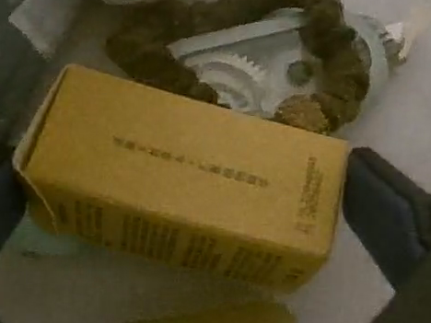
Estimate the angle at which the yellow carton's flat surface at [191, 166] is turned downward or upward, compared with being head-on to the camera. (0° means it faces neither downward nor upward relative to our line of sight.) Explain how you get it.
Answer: Normal (right, down, forward): x=0.14, y=-0.39, z=-0.91
Result: Up by 23°
